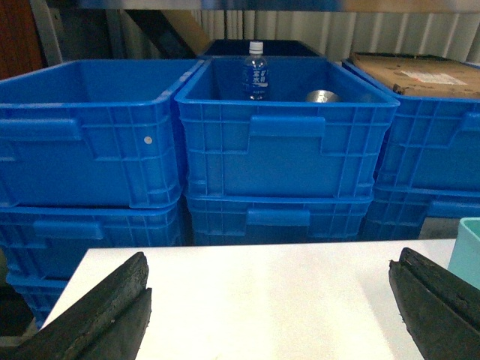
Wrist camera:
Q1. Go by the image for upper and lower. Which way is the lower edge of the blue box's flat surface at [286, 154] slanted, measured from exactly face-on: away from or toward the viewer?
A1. away

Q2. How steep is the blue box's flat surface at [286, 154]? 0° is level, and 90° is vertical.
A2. 88°

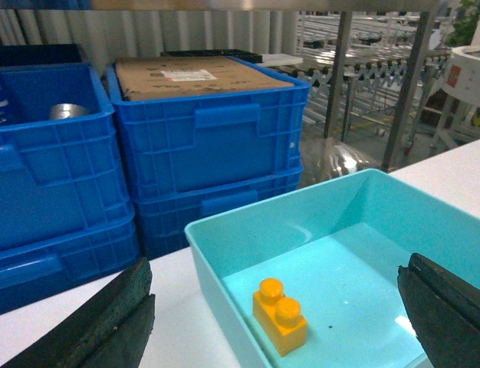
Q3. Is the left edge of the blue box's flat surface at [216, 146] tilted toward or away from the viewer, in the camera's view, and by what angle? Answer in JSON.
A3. {"direction": "toward", "degrees": 21}

